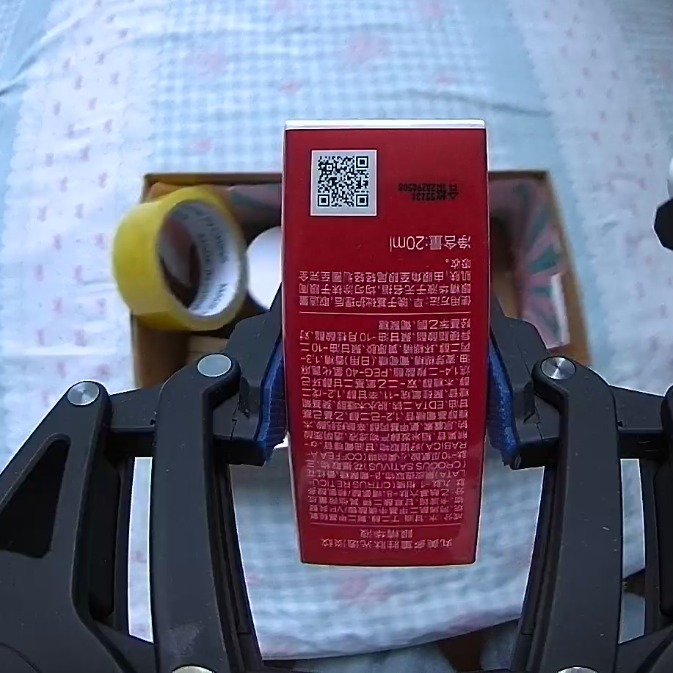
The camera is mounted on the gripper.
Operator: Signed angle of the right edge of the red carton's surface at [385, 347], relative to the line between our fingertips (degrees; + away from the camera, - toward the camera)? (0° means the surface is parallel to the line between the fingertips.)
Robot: 0
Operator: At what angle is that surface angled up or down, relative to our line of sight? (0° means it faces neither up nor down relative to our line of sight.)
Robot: 15° down
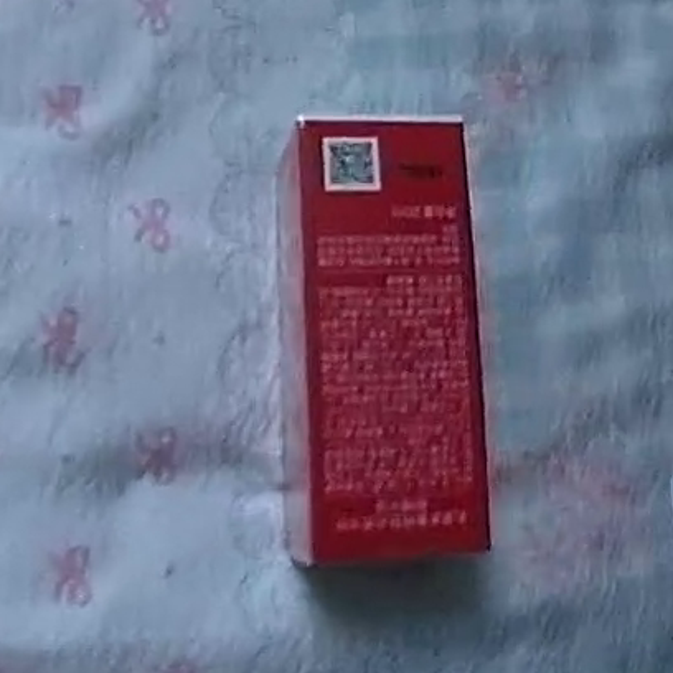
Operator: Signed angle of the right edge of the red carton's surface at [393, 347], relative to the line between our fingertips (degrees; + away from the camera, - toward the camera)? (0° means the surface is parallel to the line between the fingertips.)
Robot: 6
